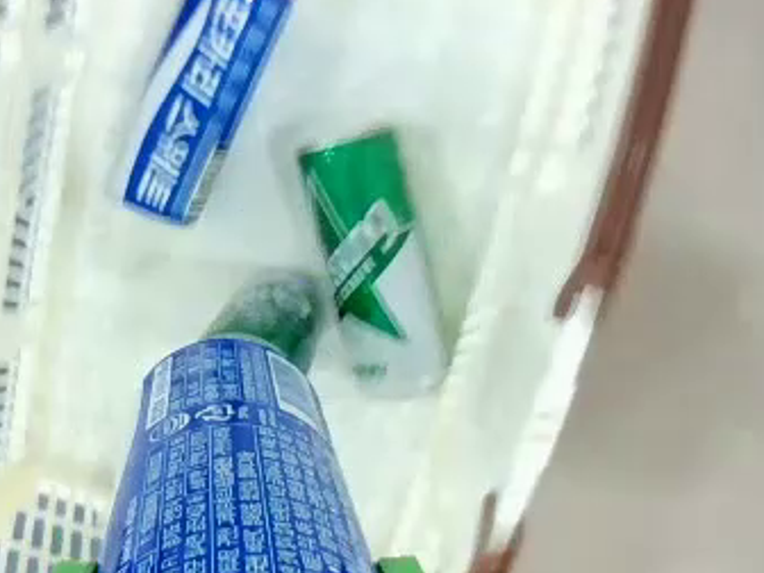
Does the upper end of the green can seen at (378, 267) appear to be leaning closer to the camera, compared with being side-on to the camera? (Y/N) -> Y
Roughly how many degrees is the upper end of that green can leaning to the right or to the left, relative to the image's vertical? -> Left by 14°.
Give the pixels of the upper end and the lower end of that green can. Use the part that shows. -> (345, 139) and (409, 394)
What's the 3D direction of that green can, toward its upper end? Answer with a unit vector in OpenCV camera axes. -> [-0.24, -0.95, -0.19]
